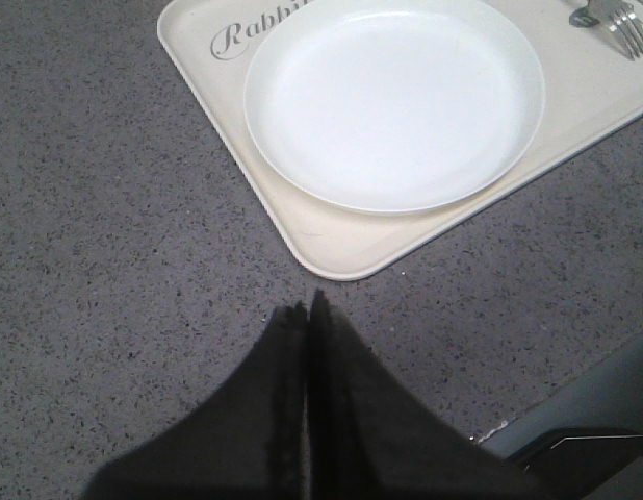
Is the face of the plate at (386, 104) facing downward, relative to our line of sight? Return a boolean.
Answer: False
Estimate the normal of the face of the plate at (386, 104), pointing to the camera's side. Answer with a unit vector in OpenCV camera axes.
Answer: (-0.09, -0.42, -0.90)
